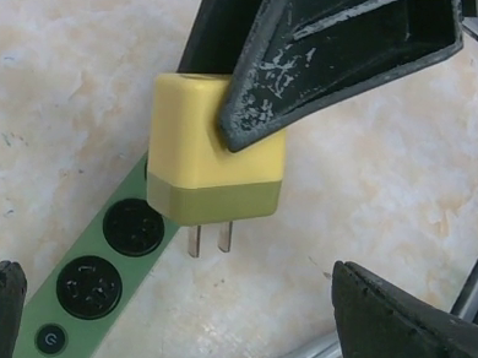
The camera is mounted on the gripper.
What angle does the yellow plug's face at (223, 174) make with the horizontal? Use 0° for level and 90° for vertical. 41 deg.
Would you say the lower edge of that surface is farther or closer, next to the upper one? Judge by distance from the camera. Farther.
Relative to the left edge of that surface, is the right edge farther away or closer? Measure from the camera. Farther away.
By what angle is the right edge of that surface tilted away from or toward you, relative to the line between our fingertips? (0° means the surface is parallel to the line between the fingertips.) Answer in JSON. {"direction": "away", "degrees": 25}
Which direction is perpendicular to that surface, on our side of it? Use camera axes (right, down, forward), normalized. (0.52, 0.27, -0.81)
